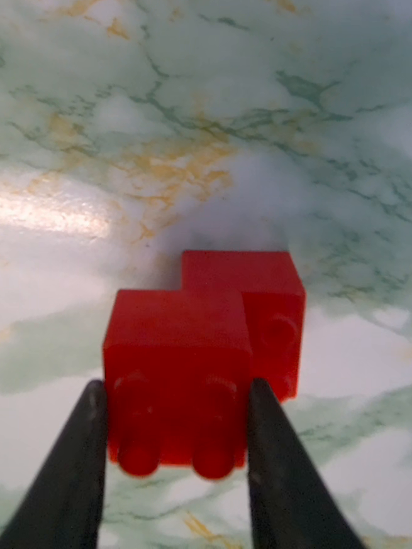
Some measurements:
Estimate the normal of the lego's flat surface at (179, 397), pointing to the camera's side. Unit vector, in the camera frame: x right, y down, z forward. [0.09, 0.30, -0.95]
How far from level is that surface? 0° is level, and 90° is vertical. 13°
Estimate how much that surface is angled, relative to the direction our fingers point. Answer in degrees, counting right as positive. 0
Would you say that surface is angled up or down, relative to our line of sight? down
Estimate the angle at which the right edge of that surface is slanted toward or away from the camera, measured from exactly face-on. away by 2°
